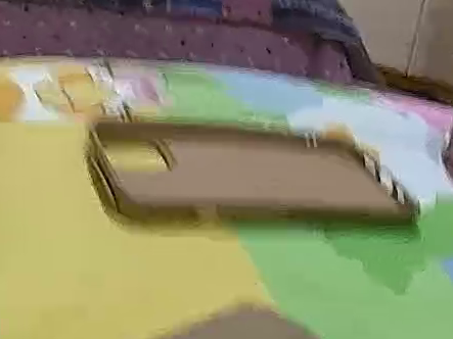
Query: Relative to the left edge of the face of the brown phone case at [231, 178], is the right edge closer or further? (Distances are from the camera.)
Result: further
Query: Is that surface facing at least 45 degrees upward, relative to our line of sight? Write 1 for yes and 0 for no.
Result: 1
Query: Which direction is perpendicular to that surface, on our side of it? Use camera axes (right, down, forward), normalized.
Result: [0.20, -0.89, -0.41]
